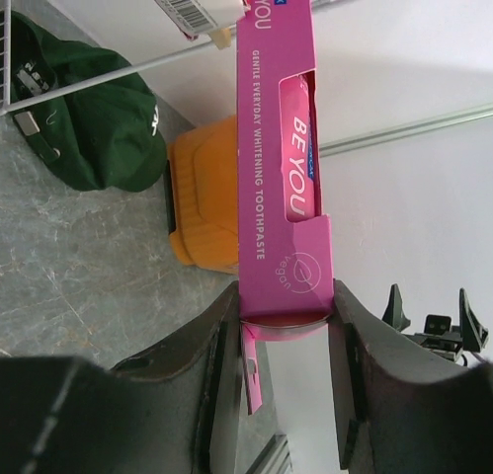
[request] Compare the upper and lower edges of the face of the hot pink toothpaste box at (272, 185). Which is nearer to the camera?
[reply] Lower
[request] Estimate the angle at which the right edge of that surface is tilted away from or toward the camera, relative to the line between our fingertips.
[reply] 4 degrees toward
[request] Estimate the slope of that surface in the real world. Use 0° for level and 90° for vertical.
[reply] 80 degrees
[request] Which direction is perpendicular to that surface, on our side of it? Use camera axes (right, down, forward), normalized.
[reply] [-0.19, -0.27, -0.94]
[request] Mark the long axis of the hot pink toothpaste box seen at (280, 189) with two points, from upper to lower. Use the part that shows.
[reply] (275, 0) and (285, 360)
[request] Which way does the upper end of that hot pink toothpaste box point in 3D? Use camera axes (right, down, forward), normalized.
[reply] [0.00, -0.96, 0.28]
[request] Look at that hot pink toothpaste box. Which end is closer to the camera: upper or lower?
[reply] Lower
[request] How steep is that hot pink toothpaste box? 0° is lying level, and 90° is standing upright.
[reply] 6 degrees
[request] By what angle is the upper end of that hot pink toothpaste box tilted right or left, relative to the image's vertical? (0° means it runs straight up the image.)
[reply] 1 degree left
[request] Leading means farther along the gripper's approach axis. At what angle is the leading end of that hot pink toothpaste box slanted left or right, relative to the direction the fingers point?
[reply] 2 degrees left
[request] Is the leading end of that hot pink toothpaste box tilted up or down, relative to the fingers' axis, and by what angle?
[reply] 23 degrees up
